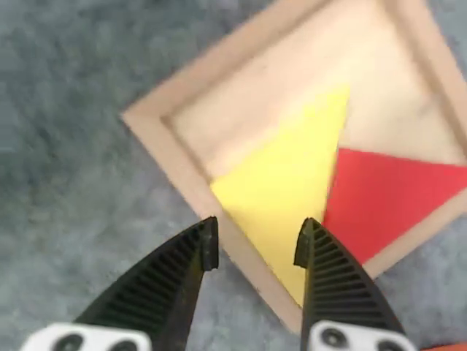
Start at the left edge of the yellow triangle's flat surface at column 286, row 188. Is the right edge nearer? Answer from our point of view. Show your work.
Normal (right, down, forward): (0.11, 0.11, -0.99)
Result: no

